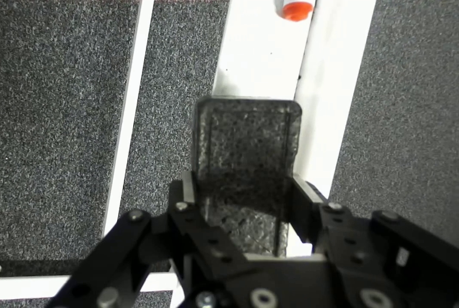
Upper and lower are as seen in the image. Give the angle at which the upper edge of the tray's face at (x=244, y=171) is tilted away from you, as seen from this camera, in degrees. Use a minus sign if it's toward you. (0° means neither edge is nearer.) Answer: -10
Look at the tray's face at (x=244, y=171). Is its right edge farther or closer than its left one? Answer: Farther.
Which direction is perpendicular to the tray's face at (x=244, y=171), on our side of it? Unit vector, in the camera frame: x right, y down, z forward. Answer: (0.18, 0.11, -0.98)
